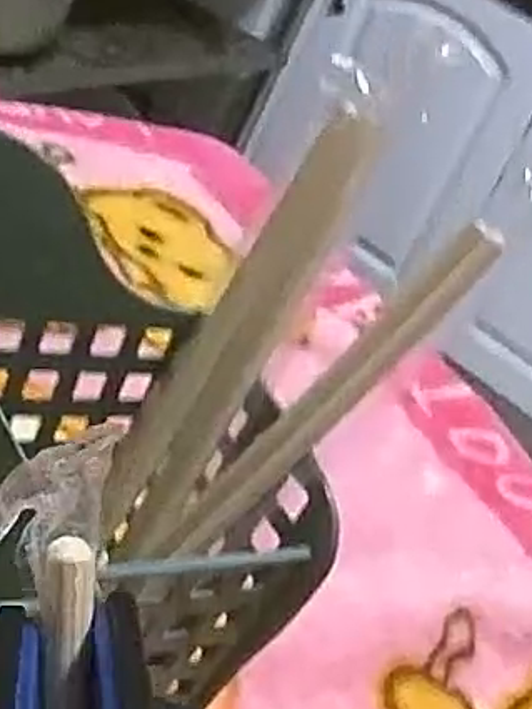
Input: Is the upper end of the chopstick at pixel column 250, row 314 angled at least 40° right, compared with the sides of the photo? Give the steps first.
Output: Ends: upper column 370, row 110; lower column 126, row 517
Result: Nope
